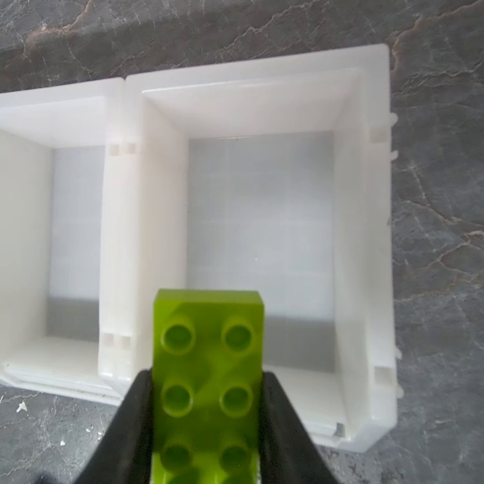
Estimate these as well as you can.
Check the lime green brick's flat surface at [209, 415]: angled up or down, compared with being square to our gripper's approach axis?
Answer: Up
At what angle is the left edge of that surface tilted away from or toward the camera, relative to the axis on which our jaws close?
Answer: Away from the camera by 2°
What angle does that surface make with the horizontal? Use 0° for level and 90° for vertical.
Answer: 15°
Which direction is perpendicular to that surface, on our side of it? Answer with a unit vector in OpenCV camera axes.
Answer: [0.09, 0.05, -0.99]
